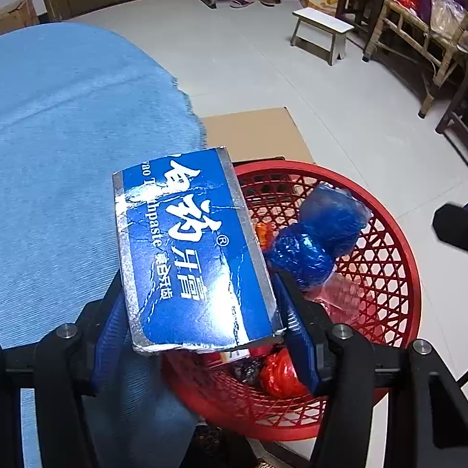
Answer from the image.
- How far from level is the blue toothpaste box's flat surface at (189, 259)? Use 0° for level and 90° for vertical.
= 3 degrees
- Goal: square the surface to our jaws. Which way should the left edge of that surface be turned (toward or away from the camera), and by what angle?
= 0 degrees
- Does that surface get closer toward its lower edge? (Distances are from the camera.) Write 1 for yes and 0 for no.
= 1
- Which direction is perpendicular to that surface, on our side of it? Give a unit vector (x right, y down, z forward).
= (0.11, -0.43, -0.90)
